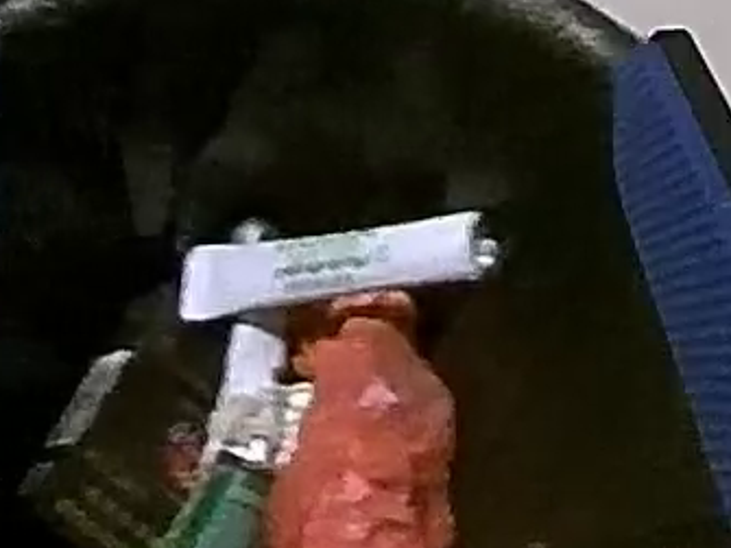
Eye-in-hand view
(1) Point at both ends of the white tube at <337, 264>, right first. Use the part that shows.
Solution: <495, 241> and <178, 282>
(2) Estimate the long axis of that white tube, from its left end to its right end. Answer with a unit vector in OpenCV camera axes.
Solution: [0.84, -0.11, -0.53]
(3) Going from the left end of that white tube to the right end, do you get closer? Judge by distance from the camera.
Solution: Yes.
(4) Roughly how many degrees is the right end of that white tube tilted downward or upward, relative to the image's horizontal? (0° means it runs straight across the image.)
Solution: 7 degrees up.
